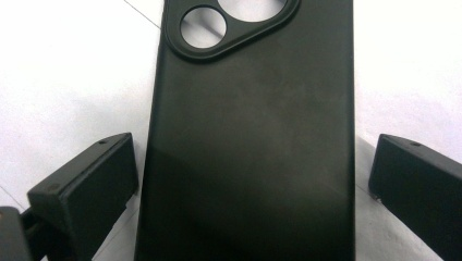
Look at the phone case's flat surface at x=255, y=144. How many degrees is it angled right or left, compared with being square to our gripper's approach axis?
left by 1°
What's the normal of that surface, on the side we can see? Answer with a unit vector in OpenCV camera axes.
[-0.01, -0.09, -1.00]
